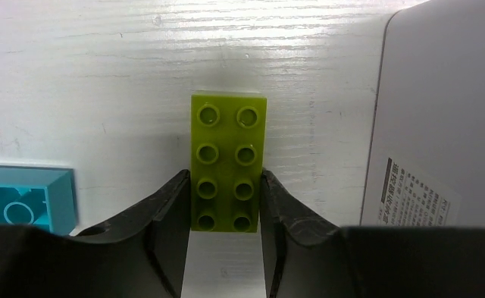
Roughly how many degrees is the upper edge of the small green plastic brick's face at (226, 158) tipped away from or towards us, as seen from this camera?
Towards us by 16°

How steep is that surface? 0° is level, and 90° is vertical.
3°

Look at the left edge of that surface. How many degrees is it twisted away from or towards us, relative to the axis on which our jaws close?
Towards us by 2°

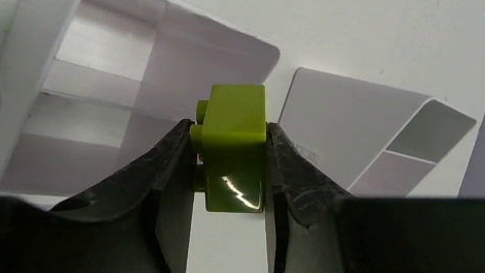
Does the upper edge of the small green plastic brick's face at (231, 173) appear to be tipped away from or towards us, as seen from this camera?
Towards us

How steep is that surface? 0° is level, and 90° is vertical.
39°

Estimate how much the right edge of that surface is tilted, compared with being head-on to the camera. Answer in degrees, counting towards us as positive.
3

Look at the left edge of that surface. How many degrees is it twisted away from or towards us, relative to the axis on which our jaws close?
0°

